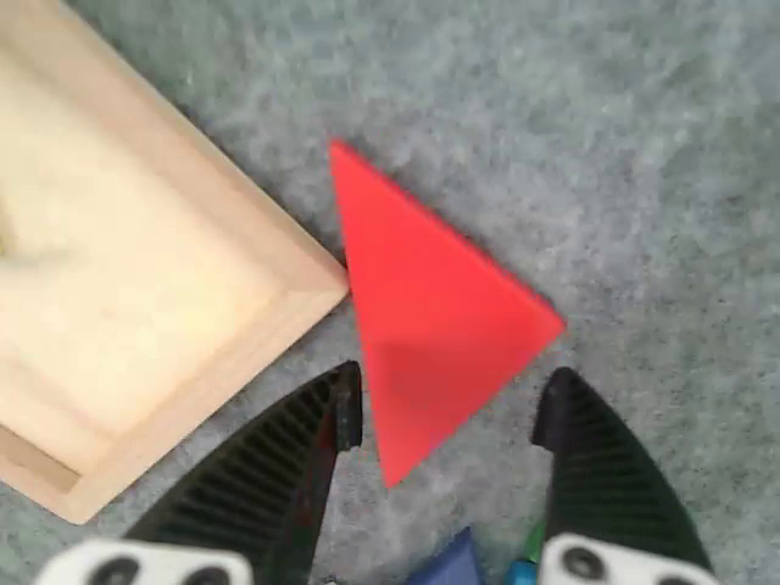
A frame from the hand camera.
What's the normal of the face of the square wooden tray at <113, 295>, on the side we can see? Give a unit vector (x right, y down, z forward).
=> x=-0.05, y=0.47, z=-0.88
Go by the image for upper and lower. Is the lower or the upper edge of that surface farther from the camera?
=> Lower.
